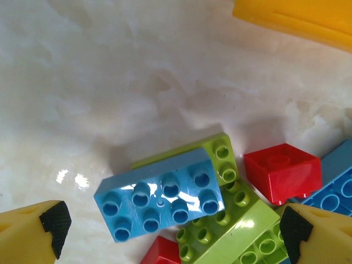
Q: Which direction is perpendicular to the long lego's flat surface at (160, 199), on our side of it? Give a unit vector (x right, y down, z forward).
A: [0.04, 0.18, -0.98]
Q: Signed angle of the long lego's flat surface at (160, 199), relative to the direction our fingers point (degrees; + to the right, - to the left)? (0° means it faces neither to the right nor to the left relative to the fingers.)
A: 2
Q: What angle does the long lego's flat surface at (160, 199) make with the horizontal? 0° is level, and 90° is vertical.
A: 5 deg.
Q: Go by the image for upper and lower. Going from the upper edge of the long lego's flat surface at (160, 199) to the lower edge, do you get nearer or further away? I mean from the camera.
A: Further away.
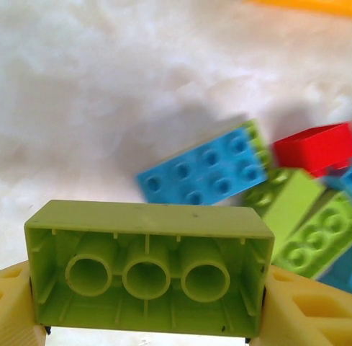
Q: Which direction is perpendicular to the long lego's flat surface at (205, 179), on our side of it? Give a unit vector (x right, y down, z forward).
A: [0.15, 0.05, -0.99]
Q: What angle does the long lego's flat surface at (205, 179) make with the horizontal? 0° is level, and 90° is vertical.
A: 2 deg.
